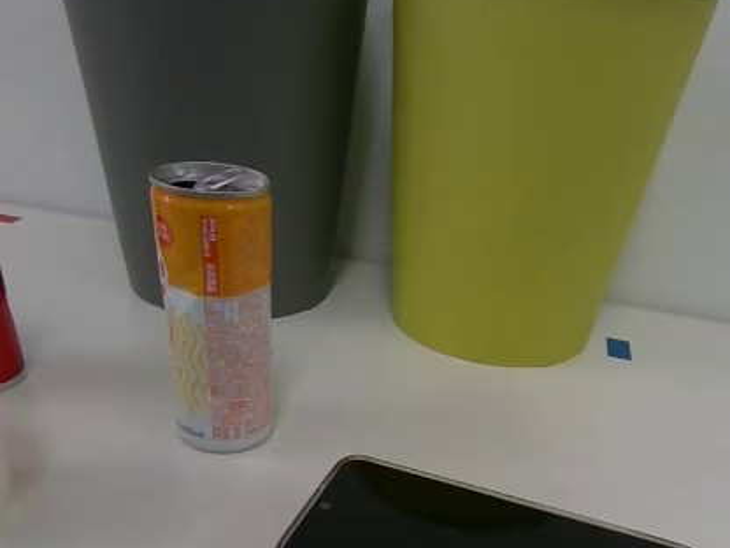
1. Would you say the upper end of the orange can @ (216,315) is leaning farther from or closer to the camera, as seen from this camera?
closer to the camera
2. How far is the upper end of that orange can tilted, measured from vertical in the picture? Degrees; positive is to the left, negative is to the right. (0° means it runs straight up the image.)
4
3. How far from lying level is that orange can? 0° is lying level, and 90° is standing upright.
89°
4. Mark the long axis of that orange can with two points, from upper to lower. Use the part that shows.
(205,163) and (227,452)
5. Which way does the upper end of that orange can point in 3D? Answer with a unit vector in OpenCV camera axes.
(0.07, -0.93, -0.35)
